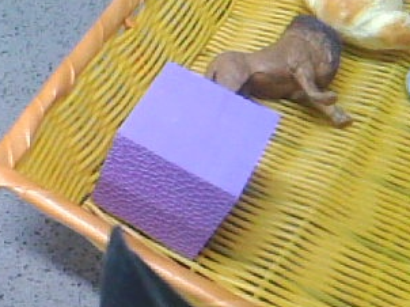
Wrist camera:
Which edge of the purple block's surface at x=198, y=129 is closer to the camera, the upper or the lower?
lower

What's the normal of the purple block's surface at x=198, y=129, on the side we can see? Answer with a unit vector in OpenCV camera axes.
[0.31, -0.59, -0.74]

